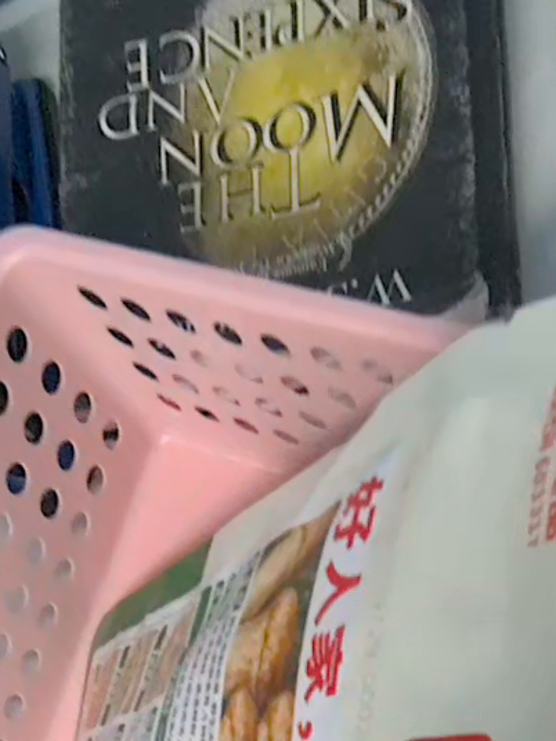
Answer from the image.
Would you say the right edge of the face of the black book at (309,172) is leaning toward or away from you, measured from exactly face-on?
Toward.
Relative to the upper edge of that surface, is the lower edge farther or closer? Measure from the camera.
Closer.
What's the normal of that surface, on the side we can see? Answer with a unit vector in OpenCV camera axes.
[-0.32, -0.50, -0.80]
